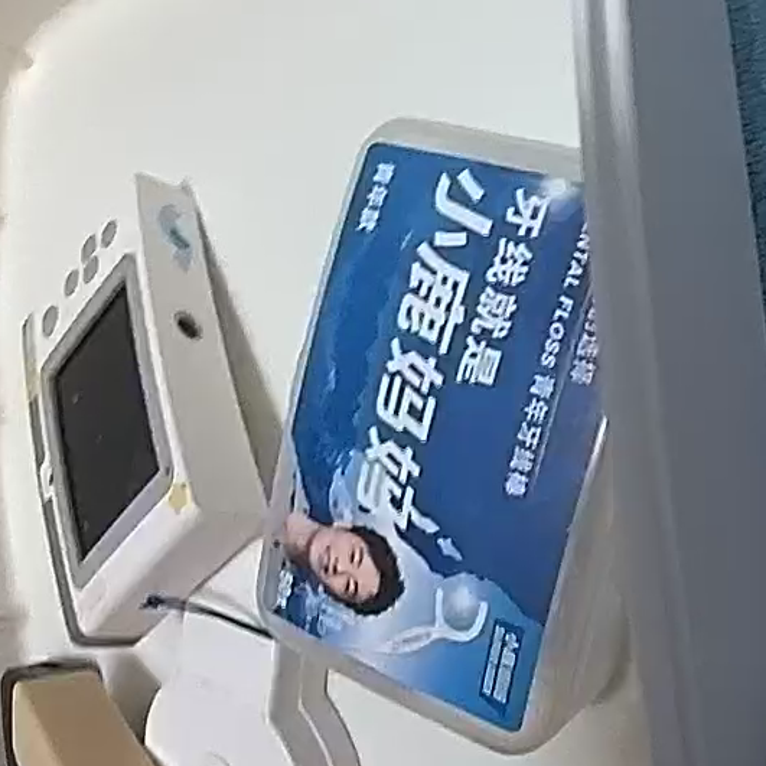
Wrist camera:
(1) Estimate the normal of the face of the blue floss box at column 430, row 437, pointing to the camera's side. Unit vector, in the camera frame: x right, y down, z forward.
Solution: (-0.57, -0.02, -0.82)
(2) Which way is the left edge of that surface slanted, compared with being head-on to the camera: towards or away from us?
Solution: Away
